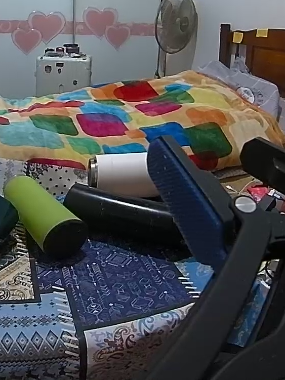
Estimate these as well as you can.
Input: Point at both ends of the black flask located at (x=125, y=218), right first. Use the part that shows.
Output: (x=186, y=235) and (x=65, y=196)
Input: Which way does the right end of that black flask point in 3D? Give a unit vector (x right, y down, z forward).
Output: (0.94, 0.29, -0.20)
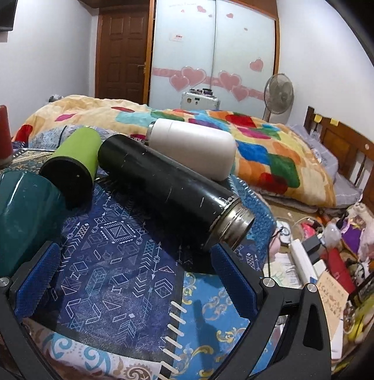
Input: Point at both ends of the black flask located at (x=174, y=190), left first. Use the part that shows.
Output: (x=101, y=144) and (x=244, y=239)
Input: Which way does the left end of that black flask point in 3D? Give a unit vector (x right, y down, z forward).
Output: (-0.75, -0.47, 0.47)
